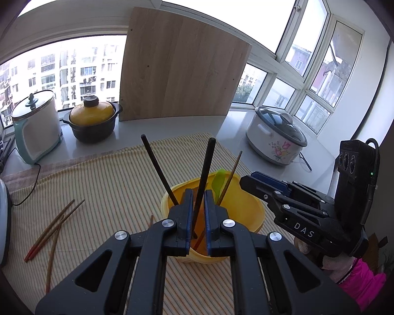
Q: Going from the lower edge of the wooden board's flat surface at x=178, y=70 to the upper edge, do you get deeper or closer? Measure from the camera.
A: closer
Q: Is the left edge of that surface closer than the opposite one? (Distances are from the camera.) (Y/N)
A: Y
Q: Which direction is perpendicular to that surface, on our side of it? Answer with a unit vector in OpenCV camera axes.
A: (0.53, 0.63, -0.56)
